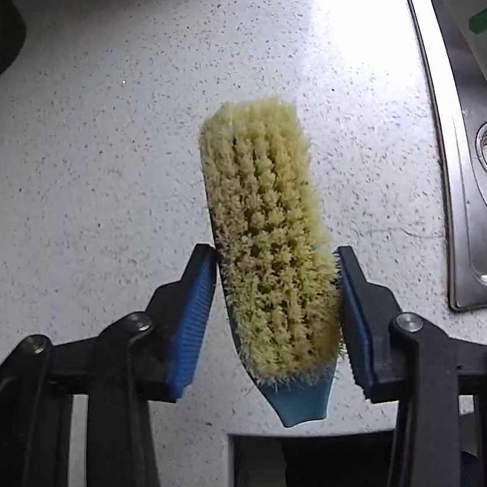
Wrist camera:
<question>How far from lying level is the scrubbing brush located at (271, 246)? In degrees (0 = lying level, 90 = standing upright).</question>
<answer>1°</answer>
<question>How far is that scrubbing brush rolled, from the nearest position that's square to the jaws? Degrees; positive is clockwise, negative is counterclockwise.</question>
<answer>-12</answer>
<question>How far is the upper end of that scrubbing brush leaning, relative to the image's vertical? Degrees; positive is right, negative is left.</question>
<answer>-10</answer>
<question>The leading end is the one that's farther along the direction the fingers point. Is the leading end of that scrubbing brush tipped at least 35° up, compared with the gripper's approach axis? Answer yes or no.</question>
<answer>yes</answer>
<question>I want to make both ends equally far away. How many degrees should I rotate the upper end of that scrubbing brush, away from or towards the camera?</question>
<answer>turn it 6° towards the camera</answer>
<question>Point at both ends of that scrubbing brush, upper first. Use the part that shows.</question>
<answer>(245, 99) and (298, 391)</answer>
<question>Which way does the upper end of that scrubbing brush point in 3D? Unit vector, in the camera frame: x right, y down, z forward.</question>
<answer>x=-0.16, y=-0.98, z=0.11</answer>
